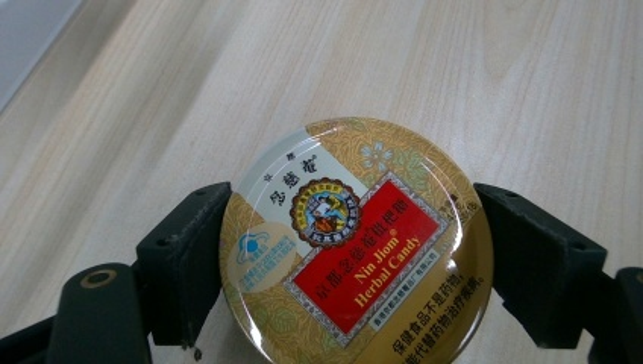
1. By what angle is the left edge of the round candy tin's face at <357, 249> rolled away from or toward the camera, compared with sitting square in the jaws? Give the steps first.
Normal (right, down, forward): (0.02, -0.25, -0.97)
Line between the fingertips: (1.00, 0.00, 0.00)
Result: Toward the camera by 1°
